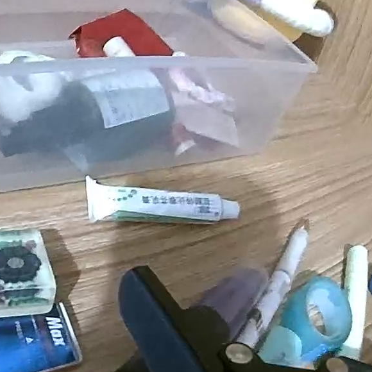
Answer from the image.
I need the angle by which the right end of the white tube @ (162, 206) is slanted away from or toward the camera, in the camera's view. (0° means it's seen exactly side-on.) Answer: 18 degrees away.
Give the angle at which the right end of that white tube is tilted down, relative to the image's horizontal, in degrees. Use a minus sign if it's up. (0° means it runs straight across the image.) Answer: 4
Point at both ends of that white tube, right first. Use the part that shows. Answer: (239, 211) and (83, 201)
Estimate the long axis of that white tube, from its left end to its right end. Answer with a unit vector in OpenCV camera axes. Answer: x=0.93, y=0.07, z=0.36
